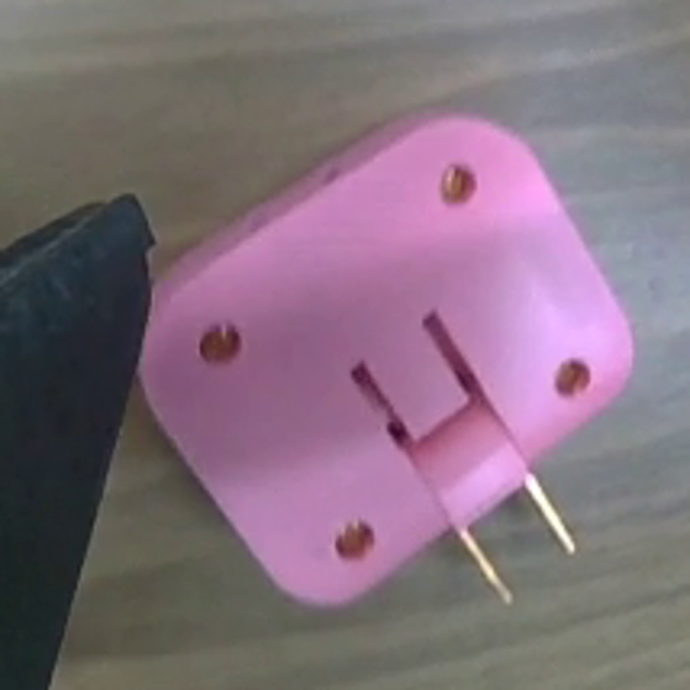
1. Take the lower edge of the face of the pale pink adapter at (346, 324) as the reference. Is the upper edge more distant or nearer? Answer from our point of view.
Nearer.
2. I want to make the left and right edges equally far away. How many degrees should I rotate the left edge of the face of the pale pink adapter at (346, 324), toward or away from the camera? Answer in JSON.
{"turn": "away", "degrees": 13}
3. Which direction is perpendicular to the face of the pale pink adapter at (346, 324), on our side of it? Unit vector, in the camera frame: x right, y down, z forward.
[0.22, 0.25, -0.94]
